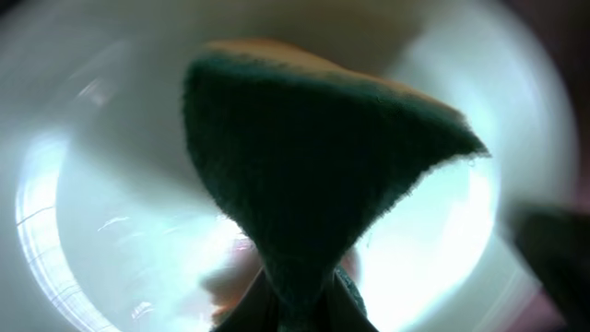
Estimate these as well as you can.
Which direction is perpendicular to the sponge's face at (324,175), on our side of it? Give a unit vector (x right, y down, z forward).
(-0.04, 0.15, -0.99)
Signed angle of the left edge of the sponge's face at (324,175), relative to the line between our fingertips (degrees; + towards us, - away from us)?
-2
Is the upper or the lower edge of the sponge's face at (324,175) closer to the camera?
Upper.
